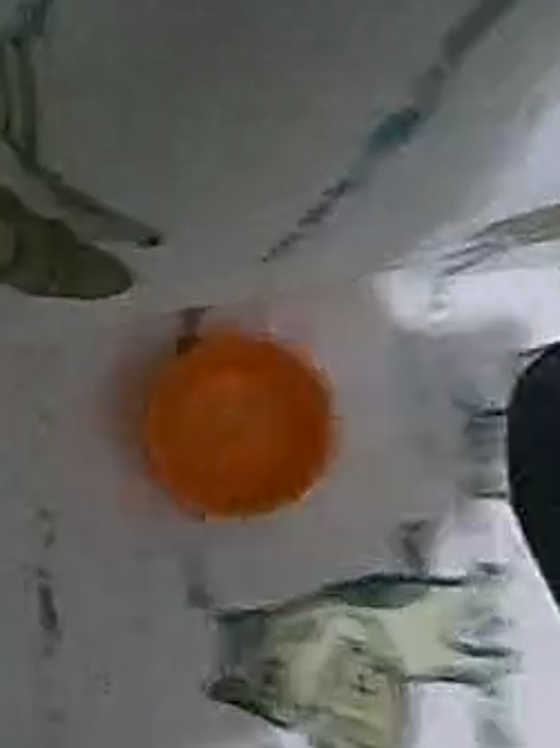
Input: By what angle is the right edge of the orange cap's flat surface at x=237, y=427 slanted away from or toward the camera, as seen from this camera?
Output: 9° away from the camera
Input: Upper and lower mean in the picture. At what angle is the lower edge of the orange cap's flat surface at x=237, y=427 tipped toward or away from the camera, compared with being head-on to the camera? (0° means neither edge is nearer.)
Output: 3° away from the camera
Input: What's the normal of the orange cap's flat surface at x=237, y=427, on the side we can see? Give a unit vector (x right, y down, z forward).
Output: x=0.18, y=0.01, z=-0.98
